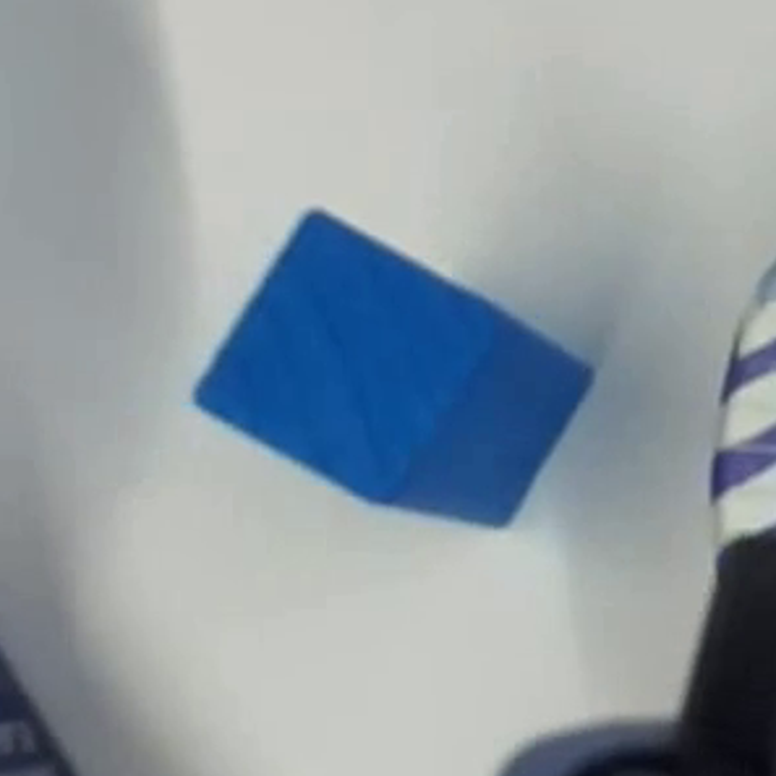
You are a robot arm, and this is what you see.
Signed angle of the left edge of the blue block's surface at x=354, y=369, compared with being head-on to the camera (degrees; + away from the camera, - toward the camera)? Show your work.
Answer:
Normal (right, down, forward): (-0.25, -0.12, -0.96)
Result: 15
